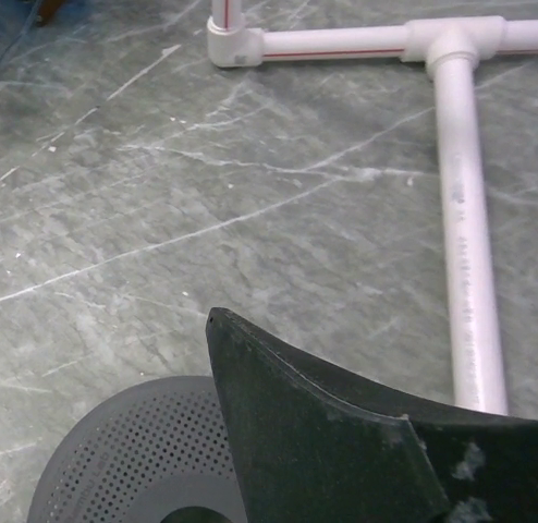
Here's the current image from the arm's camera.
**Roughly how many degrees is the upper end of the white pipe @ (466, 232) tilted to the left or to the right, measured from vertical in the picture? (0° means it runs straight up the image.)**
5 degrees left

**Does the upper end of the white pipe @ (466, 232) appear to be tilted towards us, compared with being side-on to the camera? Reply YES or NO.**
NO

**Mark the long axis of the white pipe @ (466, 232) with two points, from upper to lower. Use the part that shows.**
(452, 54) and (480, 411)

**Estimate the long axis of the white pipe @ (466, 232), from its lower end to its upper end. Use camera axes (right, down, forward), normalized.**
x=0.08, y=-0.91, z=0.41

